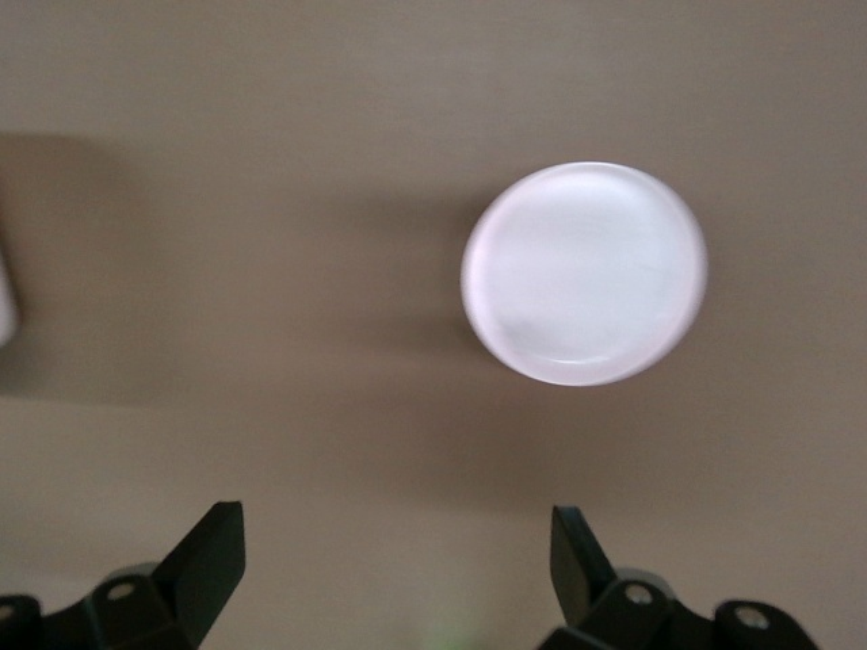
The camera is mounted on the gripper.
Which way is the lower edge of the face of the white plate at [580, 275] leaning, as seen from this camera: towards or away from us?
Away.
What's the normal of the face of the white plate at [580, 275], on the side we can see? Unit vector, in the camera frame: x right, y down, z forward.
(-0.11, 0.33, -0.94)
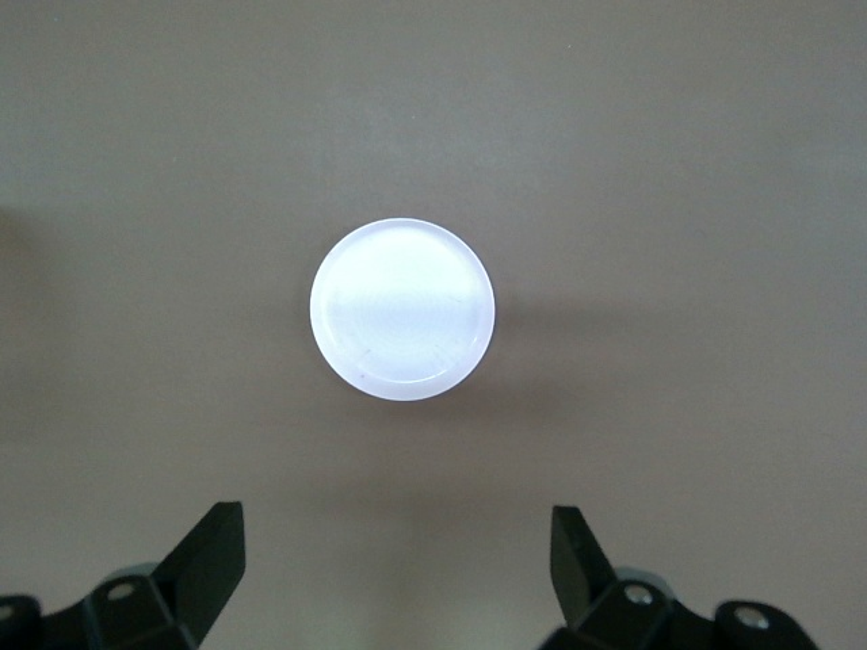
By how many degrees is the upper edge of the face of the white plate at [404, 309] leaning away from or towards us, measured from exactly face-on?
Towards by 9 degrees.
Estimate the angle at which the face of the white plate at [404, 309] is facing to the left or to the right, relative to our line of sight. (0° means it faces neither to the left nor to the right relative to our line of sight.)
Left by 5 degrees.
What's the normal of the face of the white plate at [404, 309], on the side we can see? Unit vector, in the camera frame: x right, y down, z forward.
(-0.03, 0.18, -0.98)
